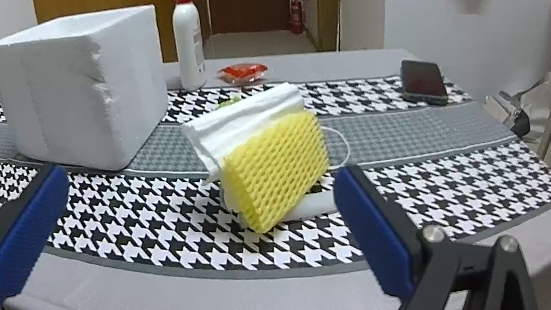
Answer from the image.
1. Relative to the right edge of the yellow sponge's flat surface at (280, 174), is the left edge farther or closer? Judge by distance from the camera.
closer
